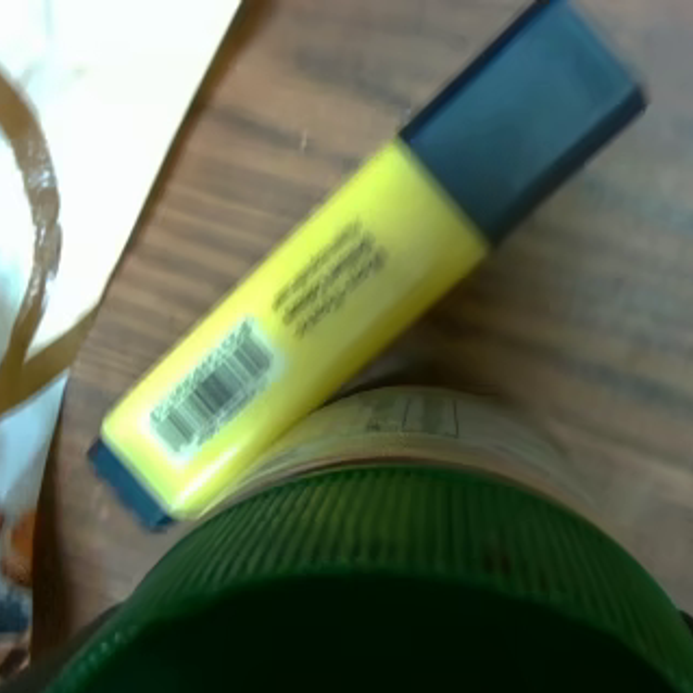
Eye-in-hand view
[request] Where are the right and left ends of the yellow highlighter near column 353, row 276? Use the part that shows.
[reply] column 600, row 38 and column 120, row 502
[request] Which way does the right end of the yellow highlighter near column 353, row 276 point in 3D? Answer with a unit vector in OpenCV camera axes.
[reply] [0.71, -0.67, -0.22]
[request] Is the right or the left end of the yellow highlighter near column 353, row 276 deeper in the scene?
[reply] Left
